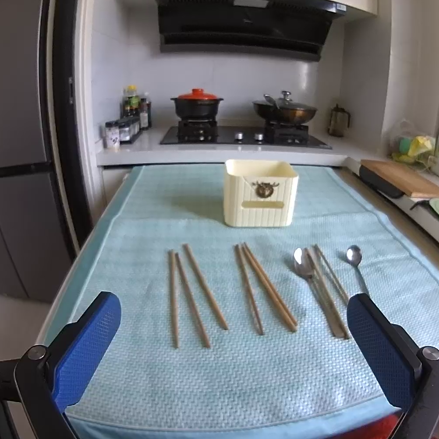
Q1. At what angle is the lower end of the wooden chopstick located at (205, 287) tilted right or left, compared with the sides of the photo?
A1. right by 26 deg

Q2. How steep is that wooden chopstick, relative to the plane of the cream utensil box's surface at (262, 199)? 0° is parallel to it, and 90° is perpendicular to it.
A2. 71 deg

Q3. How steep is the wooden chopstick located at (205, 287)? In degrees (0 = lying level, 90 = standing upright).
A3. 0 deg

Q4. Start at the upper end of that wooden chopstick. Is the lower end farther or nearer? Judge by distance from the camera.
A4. nearer

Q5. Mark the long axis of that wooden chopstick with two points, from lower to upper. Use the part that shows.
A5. (226, 329) and (184, 243)

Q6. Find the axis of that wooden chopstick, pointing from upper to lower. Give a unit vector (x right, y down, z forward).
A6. [0.35, 0.46, -0.82]

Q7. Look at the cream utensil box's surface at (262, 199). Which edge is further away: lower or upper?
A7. lower

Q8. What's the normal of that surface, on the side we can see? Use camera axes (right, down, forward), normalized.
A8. [0.03, 0.50, -0.87]

